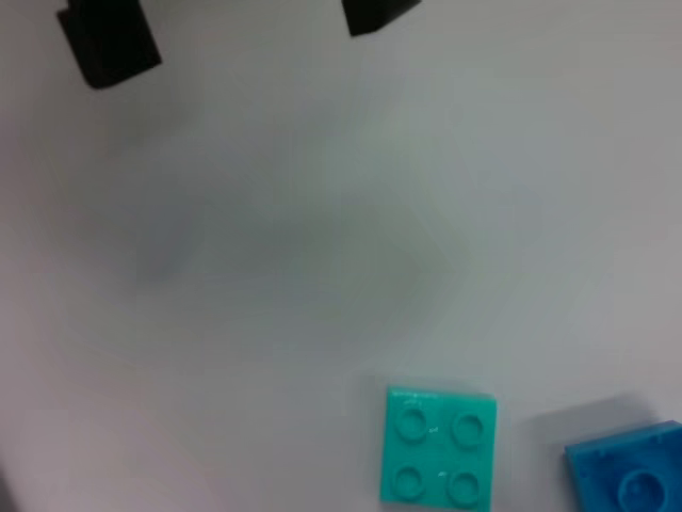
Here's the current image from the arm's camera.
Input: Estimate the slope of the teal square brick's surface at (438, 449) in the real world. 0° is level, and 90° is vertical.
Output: 2°
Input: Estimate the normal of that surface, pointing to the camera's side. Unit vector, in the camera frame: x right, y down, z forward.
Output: x=-0.10, y=-0.03, z=-0.99
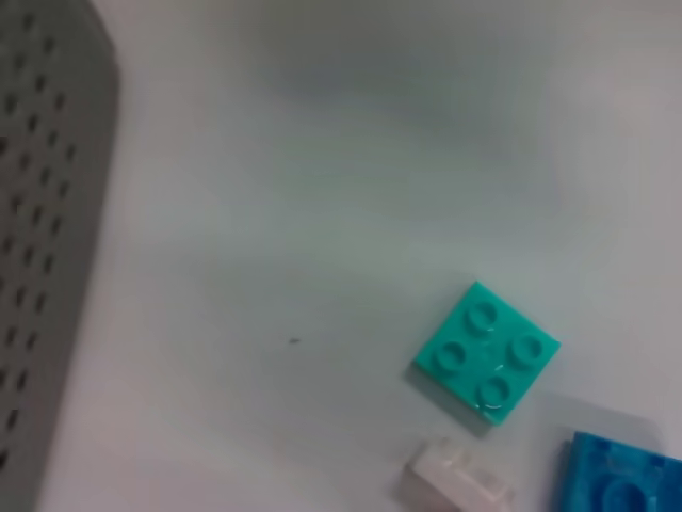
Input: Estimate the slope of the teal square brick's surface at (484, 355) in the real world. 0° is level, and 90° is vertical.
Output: 2°
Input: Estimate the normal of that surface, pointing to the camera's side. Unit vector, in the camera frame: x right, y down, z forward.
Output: x=-0.04, y=-0.20, z=-0.98
